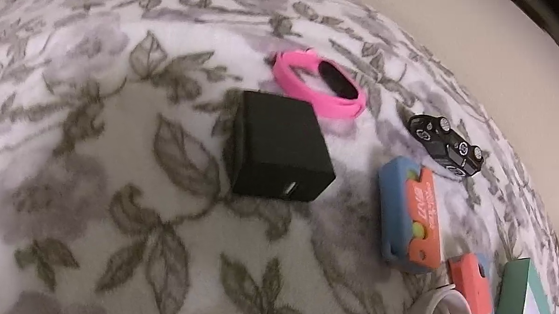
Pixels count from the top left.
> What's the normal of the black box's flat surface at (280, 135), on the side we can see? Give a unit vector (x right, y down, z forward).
(0.32, -0.62, -0.72)
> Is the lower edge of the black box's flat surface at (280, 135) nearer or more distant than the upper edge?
Nearer
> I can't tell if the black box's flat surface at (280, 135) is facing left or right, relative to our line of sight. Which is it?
Right
